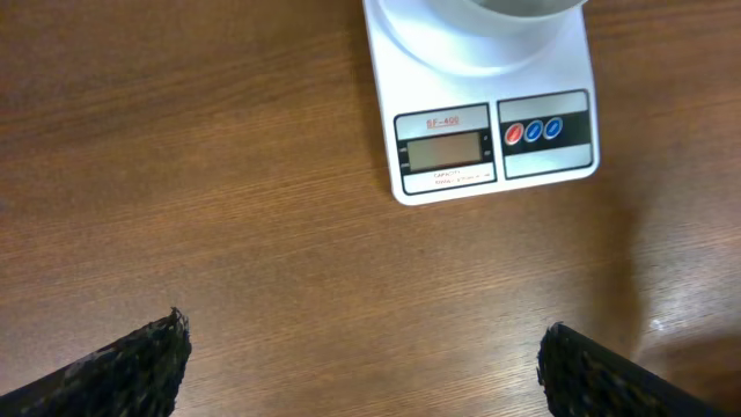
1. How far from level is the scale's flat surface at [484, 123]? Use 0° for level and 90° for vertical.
6 degrees.
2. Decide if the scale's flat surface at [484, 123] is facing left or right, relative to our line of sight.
Right.
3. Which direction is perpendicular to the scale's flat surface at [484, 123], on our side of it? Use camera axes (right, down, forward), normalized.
x=0.09, y=0.08, z=-0.99
